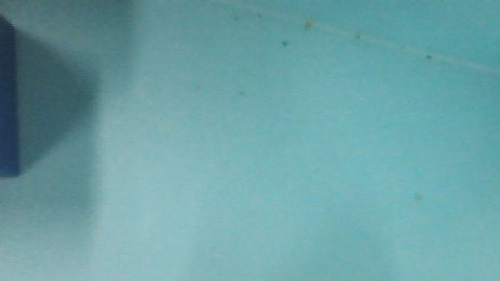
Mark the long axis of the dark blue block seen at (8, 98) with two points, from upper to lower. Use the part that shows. (7, 16) and (9, 176)
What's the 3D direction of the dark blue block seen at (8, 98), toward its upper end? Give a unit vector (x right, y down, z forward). [0.00, -0.98, 0.18]
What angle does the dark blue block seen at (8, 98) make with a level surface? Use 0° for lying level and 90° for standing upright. 1 degree
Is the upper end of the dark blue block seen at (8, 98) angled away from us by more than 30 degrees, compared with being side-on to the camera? No
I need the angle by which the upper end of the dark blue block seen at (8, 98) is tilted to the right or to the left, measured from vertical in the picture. To the left by 1 degree
